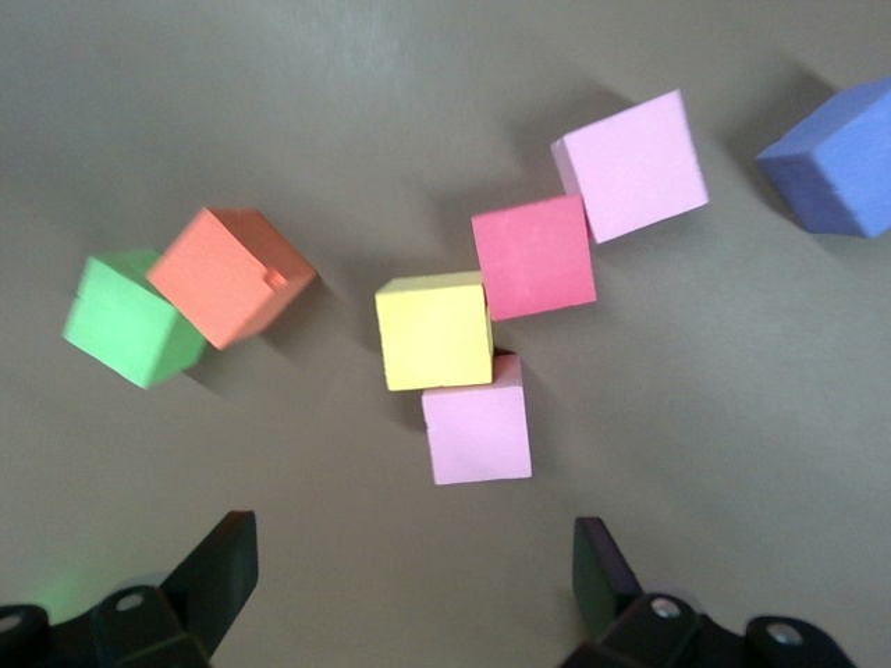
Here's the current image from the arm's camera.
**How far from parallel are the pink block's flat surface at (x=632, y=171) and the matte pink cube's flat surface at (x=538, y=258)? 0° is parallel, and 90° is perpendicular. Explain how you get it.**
Normal (right, down, forward): x=-0.09, y=0.24, z=-0.97
Other normal: x=-0.08, y=0.24, z=-0.97
Result: 1 deg.

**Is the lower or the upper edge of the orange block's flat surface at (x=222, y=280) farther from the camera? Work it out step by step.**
Normal (right, down, forward): x=-0.08, y=0.23, z=-0.97
Result: Lower.

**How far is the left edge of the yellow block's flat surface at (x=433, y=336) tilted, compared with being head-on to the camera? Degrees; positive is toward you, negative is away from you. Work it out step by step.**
Normal (right, down, forward): x=-0.08, y=0.24, z=-0.97
Result: -6

